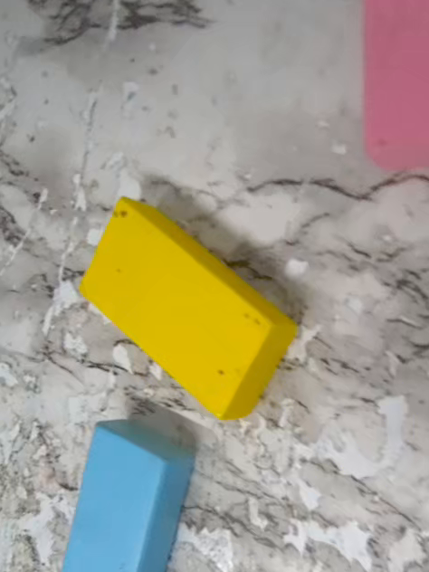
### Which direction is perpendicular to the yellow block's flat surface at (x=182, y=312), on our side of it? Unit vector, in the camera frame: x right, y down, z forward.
[-0.56, -0.10, -0.83]

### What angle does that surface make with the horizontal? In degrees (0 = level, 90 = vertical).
0 degrees.

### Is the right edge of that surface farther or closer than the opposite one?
Closer.

